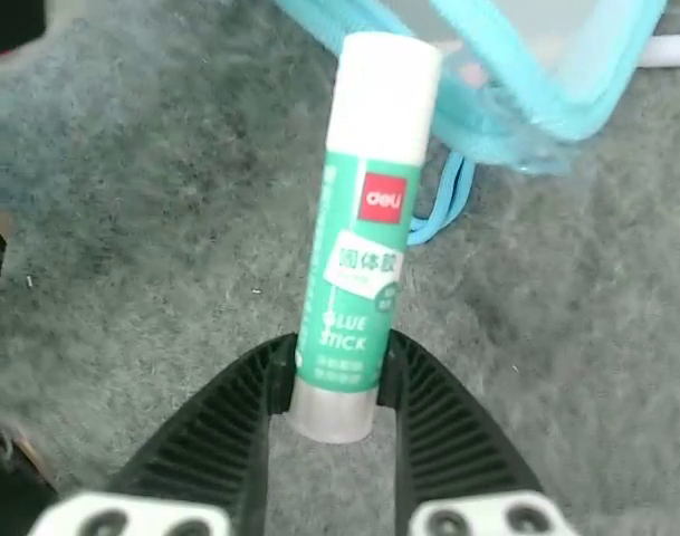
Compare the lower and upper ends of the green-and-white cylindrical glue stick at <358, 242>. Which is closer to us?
upper
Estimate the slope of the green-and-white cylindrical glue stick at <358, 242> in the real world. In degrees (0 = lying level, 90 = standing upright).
3 degrees
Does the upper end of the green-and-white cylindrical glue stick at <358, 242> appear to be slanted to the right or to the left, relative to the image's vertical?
right
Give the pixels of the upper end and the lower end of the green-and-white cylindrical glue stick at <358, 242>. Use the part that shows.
<393, 34> and <324, 442>
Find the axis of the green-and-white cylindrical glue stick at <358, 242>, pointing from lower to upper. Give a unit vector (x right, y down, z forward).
x=0.16, y=-0.96, z=-0.21
